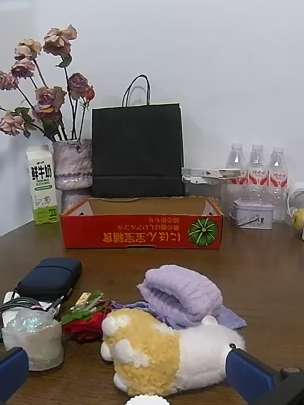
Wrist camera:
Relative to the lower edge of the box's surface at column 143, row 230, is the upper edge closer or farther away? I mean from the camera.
Closer
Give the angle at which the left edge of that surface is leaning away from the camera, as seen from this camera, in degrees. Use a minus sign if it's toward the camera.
4
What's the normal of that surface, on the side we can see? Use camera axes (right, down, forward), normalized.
(-0.05, 0.21, -0.98)
